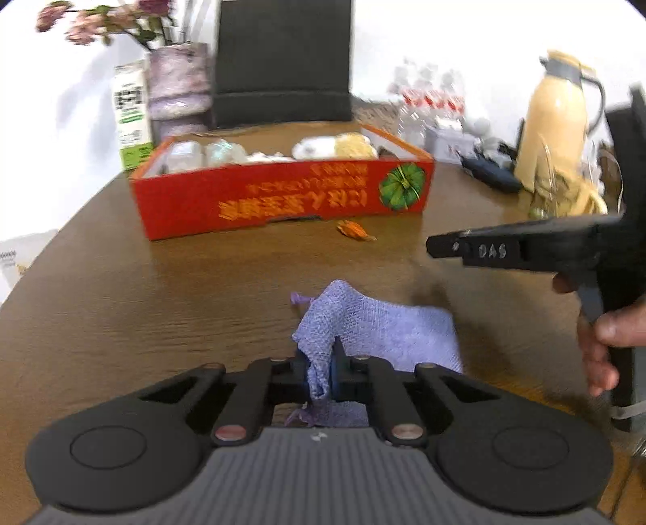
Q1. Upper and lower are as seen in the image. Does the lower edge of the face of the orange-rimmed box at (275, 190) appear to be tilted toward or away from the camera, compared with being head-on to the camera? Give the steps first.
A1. Normal (right, down, forward): x=0.25, y=0.61, z=-0.75
Result: Away

